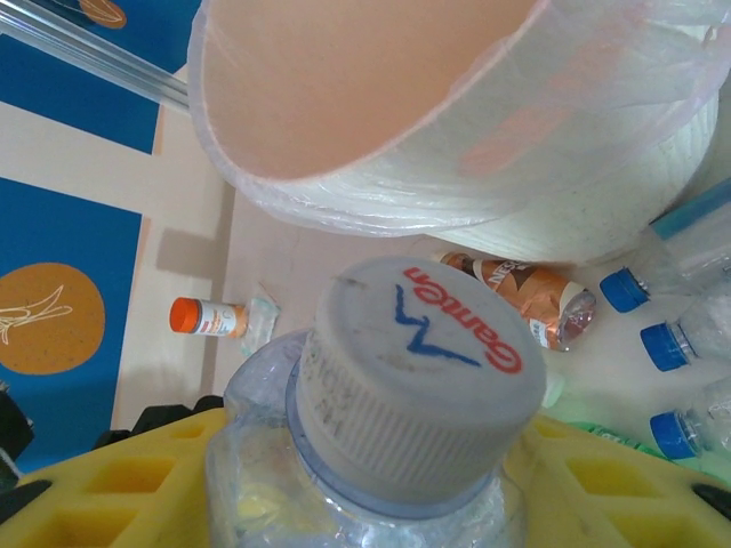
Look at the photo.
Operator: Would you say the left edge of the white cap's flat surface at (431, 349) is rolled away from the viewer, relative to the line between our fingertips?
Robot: no
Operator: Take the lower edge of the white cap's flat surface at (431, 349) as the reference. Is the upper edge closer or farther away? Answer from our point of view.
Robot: farther away
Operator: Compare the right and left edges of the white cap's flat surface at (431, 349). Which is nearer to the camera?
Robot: left
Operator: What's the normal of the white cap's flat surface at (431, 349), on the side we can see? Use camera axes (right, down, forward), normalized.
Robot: [0.26, -0.75, -0.61]
